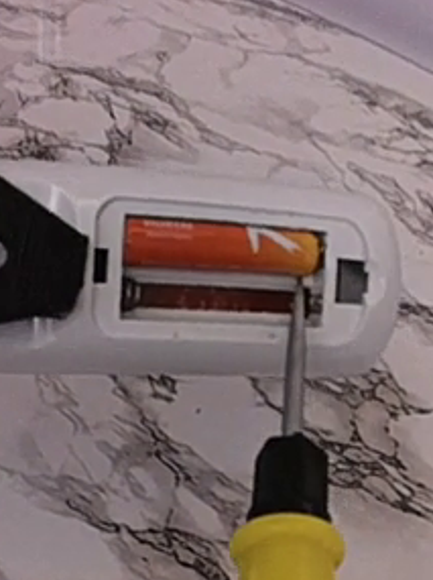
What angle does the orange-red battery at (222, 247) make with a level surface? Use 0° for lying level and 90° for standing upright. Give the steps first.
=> Ends: right (321, 257); left (124, 239)
Axis, left to right (right, down, forward): [0.96, 0.07, 0.27]
Up: [0.14, -0.68, -0.72]
Result: 6 degrees
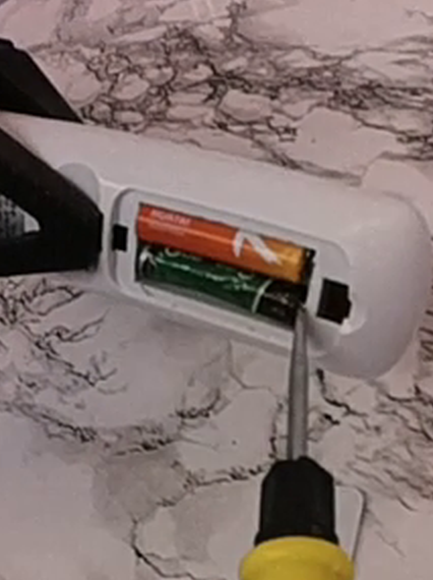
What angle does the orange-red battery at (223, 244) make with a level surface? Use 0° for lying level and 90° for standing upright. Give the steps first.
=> Ends: right (309, 269); left (137, 219)
Axis, left to right (right, down, forward): [0.88, 0.28, -0.39]
Up: [-0.32, -0.61, -0.72]
Result: 10 degrees
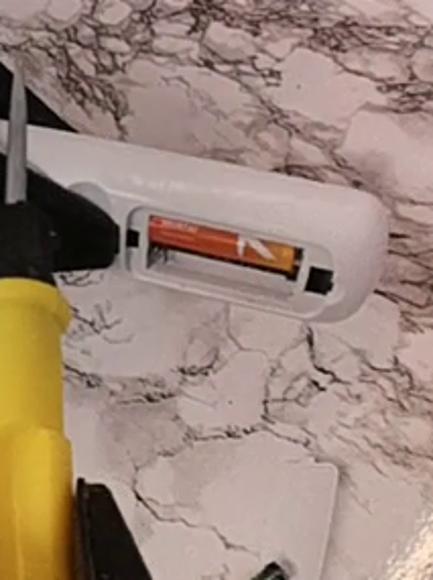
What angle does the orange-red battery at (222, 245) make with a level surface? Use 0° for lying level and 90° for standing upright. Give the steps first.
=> Ends: right (297, 263); left (147, 228)
Axis, left to right (right, down, forward): [0.97, 0.24, -0.05]
Up: [-0.23, -0.43, -0.87]
Result: 17 degrees
